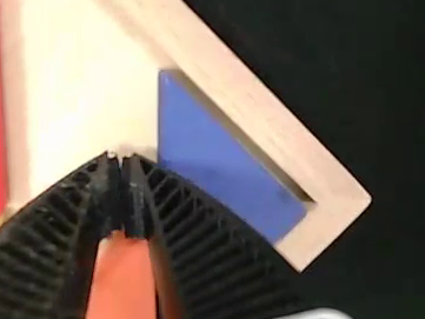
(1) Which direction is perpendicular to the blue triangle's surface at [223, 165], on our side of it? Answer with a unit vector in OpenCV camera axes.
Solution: x=0.14, y=0.32, z=-0.94
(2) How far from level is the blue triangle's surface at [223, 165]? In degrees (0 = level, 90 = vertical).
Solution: 5 degrees
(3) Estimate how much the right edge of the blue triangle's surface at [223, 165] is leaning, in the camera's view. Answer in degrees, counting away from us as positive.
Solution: 10
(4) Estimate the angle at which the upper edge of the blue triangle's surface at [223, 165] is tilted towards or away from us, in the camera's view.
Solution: towards us by 20 degrees
